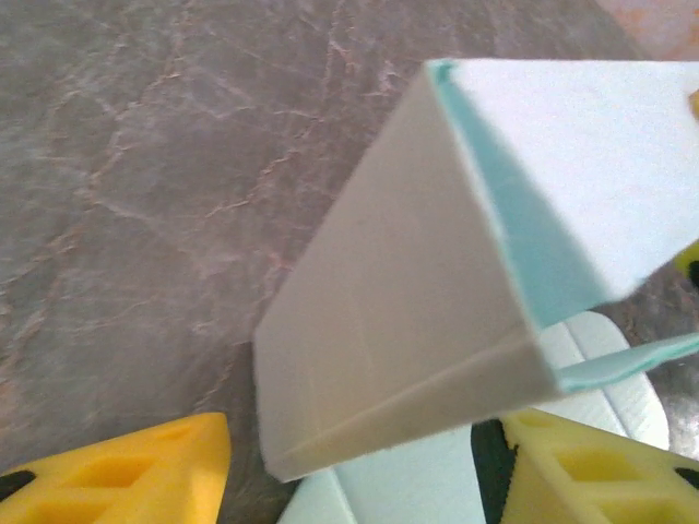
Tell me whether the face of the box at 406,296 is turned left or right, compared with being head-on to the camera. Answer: Left
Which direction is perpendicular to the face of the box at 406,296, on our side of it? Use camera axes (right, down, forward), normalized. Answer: x=-0.85, y=0.03, z=-0.53
